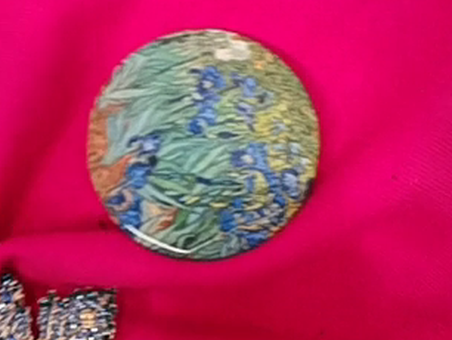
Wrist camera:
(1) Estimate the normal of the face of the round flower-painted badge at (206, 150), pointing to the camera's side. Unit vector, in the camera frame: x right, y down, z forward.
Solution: [0.01, -0.20, -0.98]
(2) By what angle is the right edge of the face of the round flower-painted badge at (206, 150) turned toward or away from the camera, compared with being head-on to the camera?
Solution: 2° toward
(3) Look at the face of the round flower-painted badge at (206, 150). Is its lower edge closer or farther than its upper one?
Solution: closer
